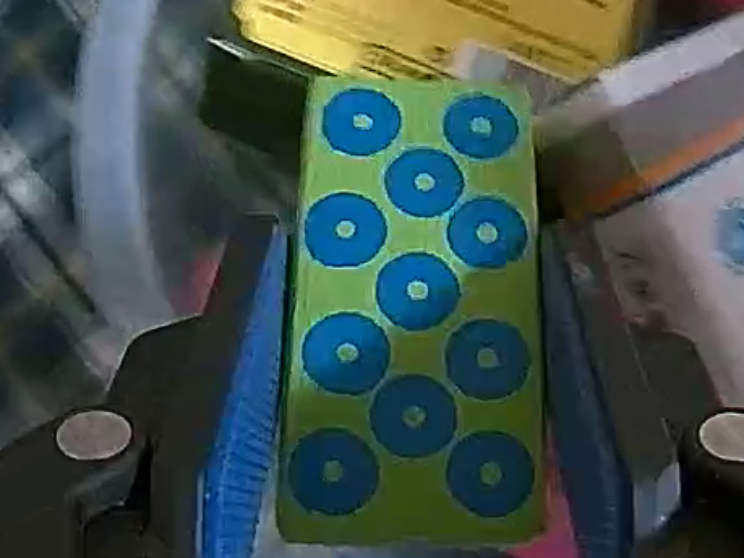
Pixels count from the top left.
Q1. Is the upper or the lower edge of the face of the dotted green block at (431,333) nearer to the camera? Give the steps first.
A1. Normal (right, down, forward): x=0.02, y=-0.25, z=-0.97
Result: the lower edge

